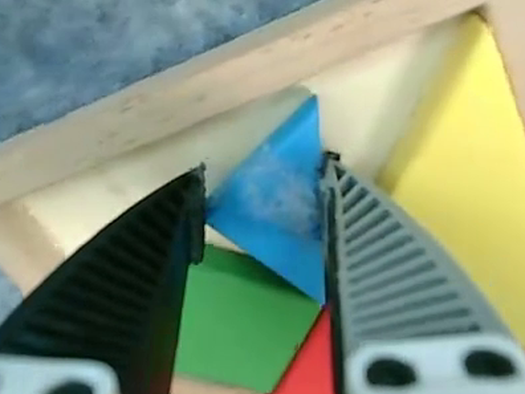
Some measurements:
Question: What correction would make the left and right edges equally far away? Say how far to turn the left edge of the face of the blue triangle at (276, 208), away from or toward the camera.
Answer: turn it 2° away from the camera

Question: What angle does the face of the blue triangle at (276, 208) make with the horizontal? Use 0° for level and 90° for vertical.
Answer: 7°

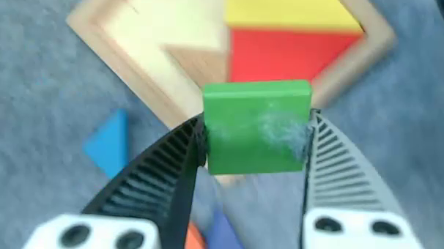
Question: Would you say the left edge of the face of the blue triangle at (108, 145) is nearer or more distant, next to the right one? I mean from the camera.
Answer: more distant

